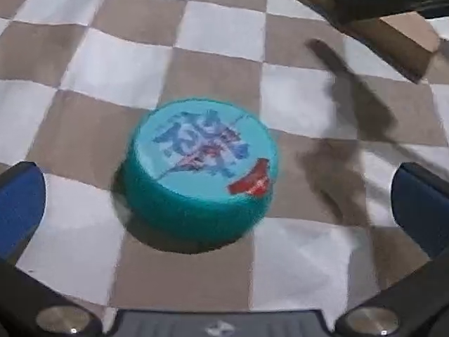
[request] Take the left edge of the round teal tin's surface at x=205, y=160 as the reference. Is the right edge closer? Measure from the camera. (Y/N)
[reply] N
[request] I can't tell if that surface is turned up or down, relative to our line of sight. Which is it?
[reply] Up.
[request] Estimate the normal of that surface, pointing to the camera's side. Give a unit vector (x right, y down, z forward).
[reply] x=0.14, y=-0.62, z=-0.78
